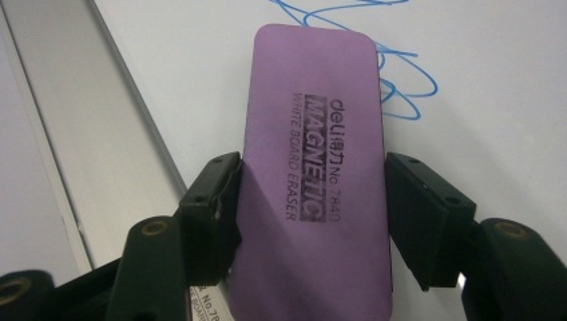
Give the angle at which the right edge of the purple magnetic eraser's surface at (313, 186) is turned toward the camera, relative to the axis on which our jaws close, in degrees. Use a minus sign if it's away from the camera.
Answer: -1
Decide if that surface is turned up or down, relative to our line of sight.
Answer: up
